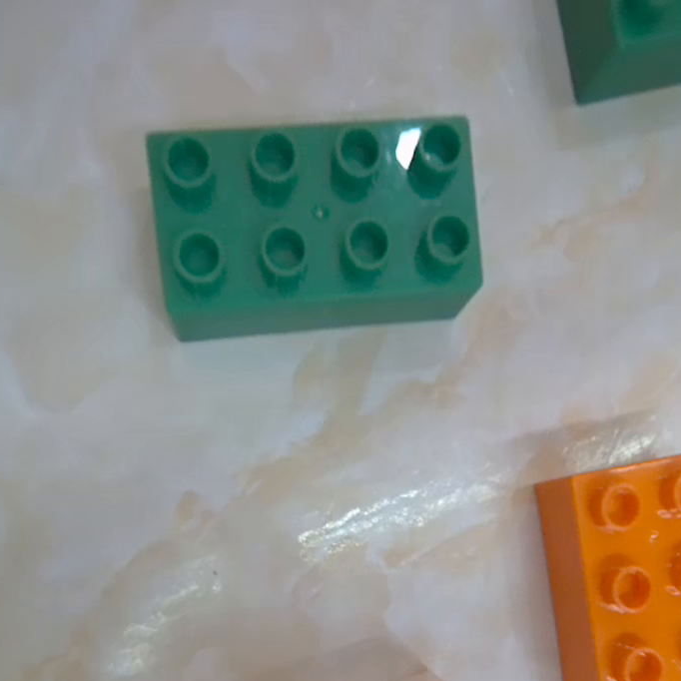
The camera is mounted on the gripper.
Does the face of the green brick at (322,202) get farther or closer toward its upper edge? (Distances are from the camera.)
Farther.
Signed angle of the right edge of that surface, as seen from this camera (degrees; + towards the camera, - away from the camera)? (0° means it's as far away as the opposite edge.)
-5
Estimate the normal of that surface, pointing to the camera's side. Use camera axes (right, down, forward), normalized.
(0.10, -0.23, -0.97)
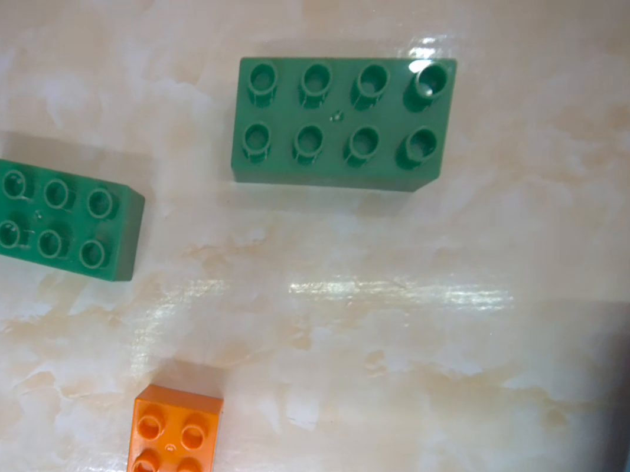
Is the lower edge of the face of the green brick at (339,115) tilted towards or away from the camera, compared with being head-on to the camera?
Towards.
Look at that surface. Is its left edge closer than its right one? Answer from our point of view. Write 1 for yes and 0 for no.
1
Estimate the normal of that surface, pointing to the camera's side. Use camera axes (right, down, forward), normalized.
(0.13, -0.08, -0.99)
